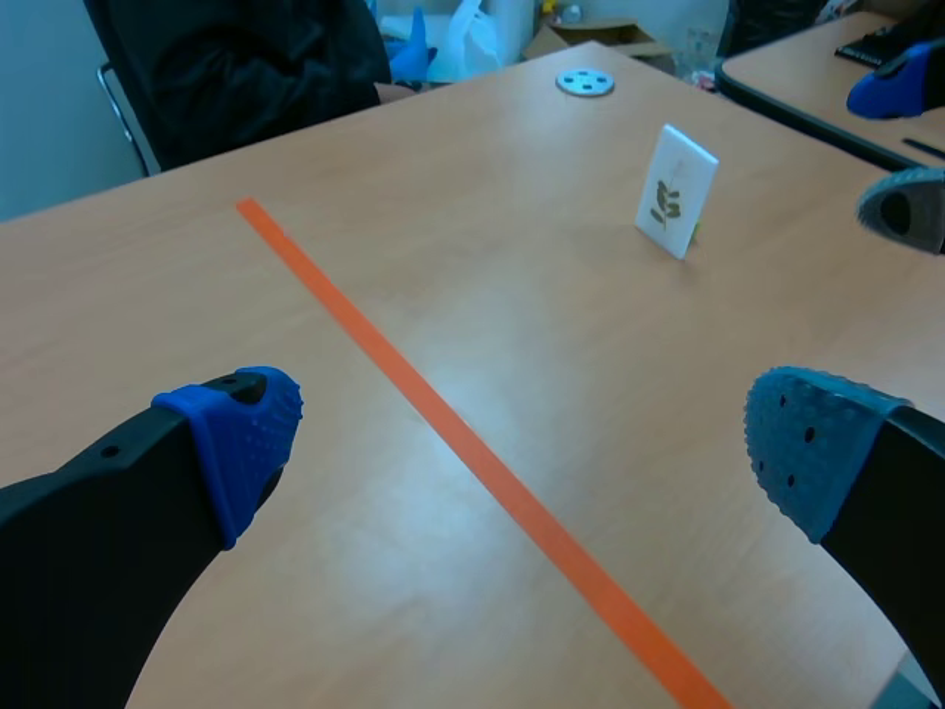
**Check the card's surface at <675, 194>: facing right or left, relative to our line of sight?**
left

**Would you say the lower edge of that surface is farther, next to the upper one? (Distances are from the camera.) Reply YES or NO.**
YES

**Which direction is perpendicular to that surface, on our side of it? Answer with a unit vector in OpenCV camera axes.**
x=-0.86, y=0.27, z=-0.43

